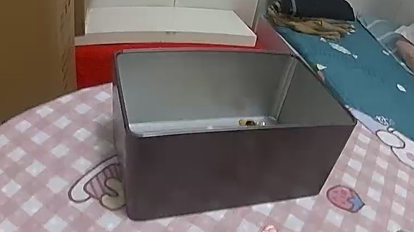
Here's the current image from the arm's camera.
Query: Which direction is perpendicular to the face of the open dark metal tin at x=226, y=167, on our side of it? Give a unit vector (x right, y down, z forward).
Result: (0.28, 0.60, -0.75)
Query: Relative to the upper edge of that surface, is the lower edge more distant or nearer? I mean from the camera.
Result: More distant
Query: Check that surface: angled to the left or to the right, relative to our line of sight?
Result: Right
